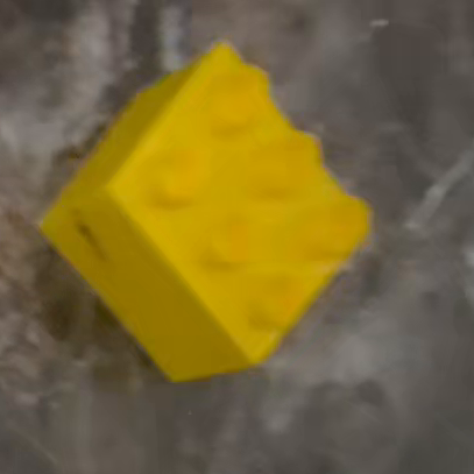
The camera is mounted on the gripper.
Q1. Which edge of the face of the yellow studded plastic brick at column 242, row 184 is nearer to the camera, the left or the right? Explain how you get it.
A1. Normal (right, down, forward): (0.66, -0.16, -0.73)
Result: The left edge.

